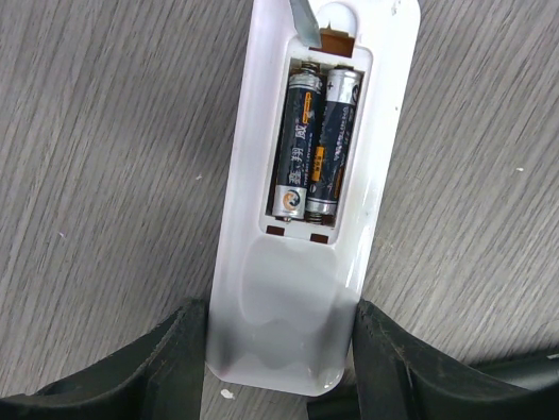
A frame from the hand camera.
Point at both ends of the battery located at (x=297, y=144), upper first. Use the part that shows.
(x=306, y=62) and (x=287, y=220)
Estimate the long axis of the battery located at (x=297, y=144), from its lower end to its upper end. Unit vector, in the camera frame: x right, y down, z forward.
[0.12, -0.99, -0.12]
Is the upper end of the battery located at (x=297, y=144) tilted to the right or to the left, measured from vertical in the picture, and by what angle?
To the right by 7 degrees
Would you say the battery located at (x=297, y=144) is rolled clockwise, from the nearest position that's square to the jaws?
Yes
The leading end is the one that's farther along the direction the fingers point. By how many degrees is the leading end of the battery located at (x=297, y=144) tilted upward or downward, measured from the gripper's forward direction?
Upward by 53 degrees
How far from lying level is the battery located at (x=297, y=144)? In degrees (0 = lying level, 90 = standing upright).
2 degrees
